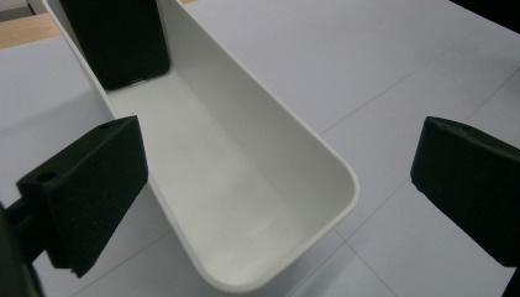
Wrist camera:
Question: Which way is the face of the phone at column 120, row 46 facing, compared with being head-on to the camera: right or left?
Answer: Right.

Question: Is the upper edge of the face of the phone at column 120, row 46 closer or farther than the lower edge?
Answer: Closer.

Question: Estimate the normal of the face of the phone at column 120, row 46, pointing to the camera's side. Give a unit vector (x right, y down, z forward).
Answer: (0.57, 0.59, -0.58)

